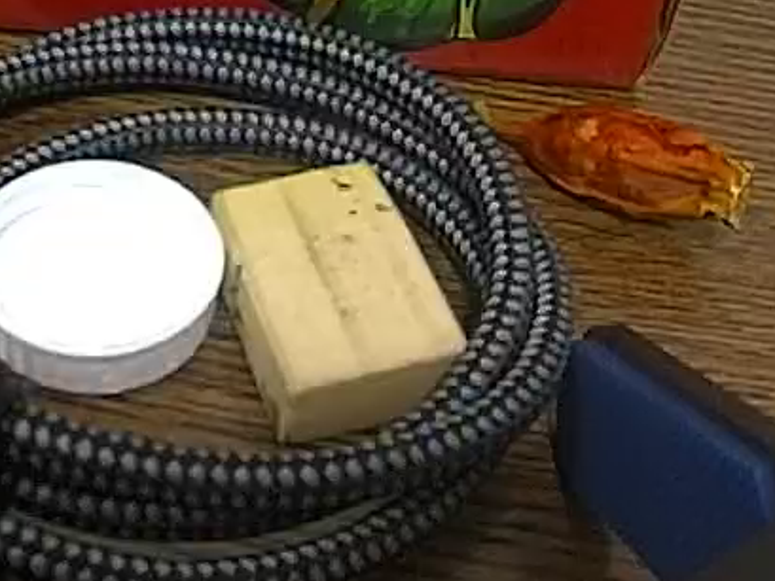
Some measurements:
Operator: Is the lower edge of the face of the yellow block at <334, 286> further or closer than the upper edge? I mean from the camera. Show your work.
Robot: Normal (right, down, forward): [0.12, -0.65, -0.75]
Result: Closer
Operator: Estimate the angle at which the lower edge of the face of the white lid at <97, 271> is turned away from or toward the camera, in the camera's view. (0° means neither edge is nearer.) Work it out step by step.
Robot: Normal (right, down, forward): [0.16, -0.63, -0.76]
Result: Toward by 39 degrees
